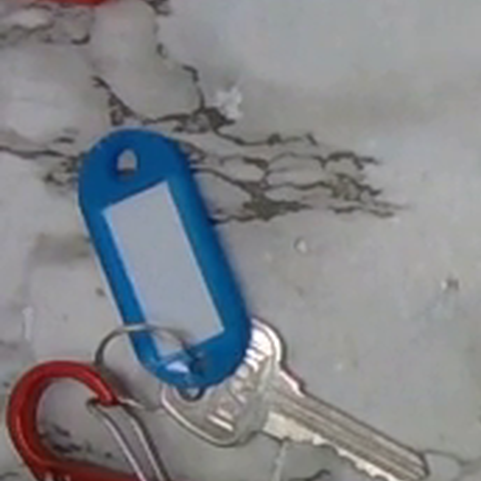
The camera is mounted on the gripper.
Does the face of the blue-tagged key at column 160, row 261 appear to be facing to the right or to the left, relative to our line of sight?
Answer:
Left
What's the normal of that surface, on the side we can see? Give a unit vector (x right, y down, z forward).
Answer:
x=-0.60, y=-0.12, z=-0.79
